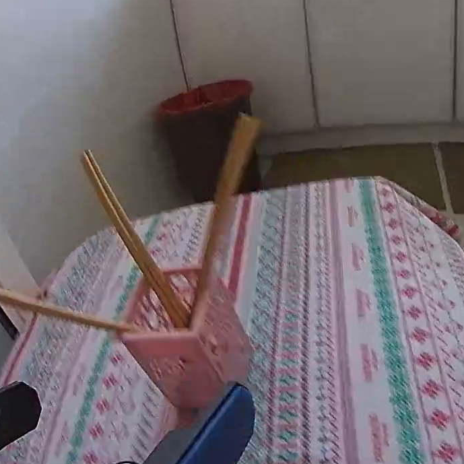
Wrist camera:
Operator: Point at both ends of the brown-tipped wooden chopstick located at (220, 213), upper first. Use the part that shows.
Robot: (252, 117) and (197, 310)
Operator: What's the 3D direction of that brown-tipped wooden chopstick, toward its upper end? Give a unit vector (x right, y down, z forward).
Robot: (0.26, -0.93, -0.27)
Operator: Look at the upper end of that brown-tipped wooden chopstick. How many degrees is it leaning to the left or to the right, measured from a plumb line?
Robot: 35 deg right.
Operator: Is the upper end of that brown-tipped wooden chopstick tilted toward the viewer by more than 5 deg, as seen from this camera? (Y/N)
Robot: Y
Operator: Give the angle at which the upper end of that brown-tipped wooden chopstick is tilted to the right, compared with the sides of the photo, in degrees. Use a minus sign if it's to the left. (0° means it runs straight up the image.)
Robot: 16
